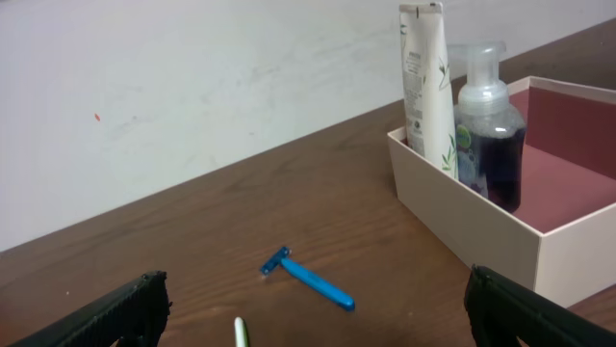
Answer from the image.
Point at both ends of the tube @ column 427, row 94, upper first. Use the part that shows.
column 416, row 0 and column 438, row 180
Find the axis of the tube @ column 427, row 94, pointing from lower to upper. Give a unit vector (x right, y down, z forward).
[-0.25, -0.90, -0.35]
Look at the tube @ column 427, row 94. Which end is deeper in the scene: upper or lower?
Lower
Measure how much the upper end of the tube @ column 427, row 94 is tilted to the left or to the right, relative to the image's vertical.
Left by 7 degrees
